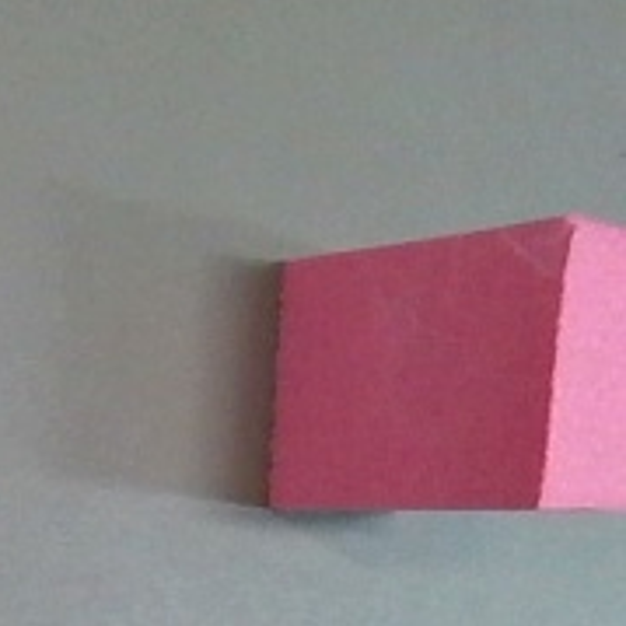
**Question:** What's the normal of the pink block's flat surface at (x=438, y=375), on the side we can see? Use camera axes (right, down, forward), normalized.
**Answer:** [-0.50, -0.12, -0.86]

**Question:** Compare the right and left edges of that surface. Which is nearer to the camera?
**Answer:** Right.

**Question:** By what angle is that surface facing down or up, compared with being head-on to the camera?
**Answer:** 6 deg up.

